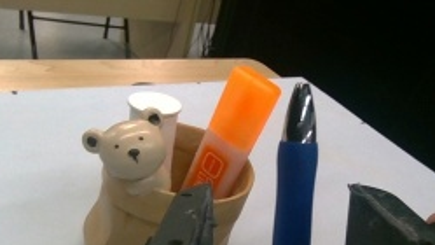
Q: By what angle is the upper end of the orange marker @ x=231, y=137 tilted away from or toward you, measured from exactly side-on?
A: toward me by 21 degrees
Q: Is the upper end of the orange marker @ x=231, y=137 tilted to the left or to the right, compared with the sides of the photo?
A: to the right
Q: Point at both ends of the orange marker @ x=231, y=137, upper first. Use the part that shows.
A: x=263, y=73 and x=201, y=197
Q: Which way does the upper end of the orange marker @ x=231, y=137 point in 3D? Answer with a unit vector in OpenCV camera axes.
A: (0.41, -0.85, -0.33)
